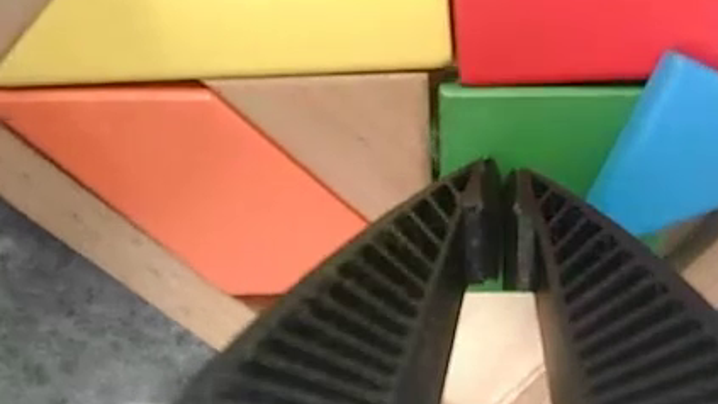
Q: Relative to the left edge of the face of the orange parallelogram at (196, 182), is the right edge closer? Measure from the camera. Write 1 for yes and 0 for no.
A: 1
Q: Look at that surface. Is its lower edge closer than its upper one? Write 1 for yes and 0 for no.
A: 0
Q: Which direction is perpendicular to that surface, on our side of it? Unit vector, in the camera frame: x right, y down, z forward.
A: (-0.18, 0.44, -0.88)
